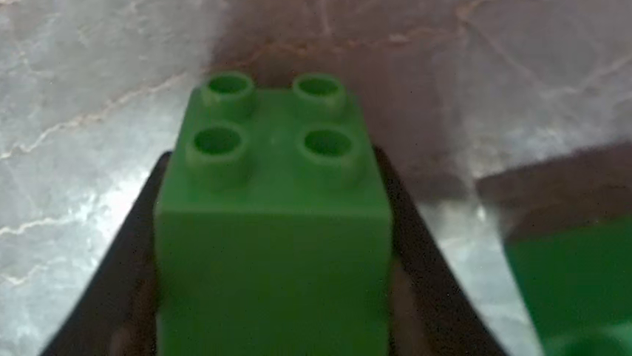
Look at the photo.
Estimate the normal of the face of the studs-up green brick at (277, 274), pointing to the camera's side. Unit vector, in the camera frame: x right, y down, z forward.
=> x=0.05, y=0.56, z=-0.83
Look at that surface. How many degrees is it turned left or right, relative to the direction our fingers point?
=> Left by 3°.
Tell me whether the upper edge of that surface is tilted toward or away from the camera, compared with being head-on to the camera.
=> Toward the camera.
